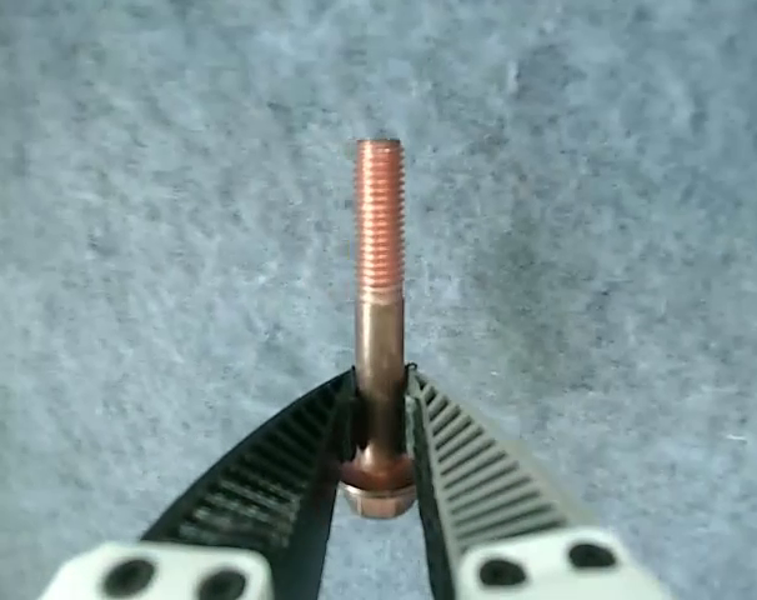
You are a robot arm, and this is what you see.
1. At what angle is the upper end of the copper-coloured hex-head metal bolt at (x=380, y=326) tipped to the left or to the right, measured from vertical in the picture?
1 degree left
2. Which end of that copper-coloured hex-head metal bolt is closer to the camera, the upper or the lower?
upper
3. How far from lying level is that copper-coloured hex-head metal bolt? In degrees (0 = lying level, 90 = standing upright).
1 degree
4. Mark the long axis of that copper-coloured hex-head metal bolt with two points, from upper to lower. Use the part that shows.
(x=377, y=140) and (x=383, y=518)
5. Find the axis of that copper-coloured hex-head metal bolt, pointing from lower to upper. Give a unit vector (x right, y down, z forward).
x=-0.02, y=-0.93, z=-0.36
